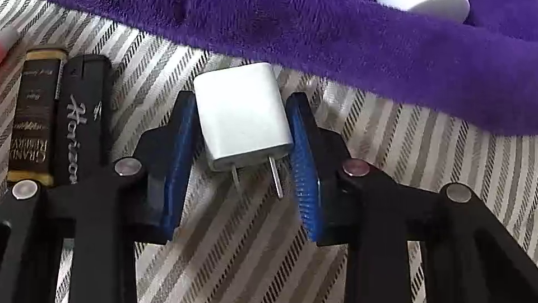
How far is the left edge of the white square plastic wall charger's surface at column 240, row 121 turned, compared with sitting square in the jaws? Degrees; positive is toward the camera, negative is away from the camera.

1

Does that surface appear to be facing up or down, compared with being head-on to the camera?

Up.

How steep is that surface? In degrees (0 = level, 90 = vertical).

6°.

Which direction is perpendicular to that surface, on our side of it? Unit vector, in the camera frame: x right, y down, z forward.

x=0.10, y=-0.15, z=-0.98

